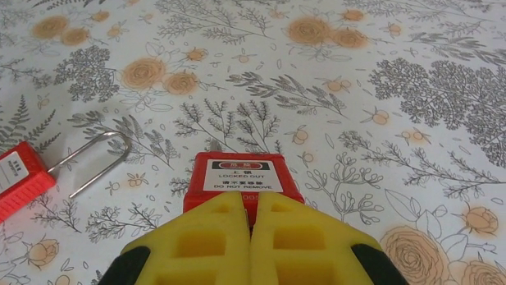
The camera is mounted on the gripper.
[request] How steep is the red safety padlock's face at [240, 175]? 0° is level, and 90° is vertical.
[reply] 41°
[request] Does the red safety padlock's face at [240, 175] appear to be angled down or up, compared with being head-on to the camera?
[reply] Up
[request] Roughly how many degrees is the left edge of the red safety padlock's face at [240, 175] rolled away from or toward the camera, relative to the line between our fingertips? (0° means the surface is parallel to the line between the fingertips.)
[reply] Toward the camera by 7°
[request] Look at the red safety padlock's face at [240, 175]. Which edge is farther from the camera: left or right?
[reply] The right edge
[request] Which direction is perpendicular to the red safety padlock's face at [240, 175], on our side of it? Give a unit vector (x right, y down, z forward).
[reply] x=0.11, y=-0.94, z=-0.33
